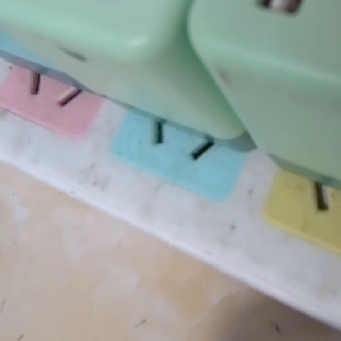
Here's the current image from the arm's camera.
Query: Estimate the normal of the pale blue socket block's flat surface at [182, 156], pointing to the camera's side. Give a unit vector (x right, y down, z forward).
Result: x=-0.49, y=-0.21, z=-0.85
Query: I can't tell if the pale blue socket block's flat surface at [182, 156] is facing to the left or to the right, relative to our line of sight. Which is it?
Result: to the left
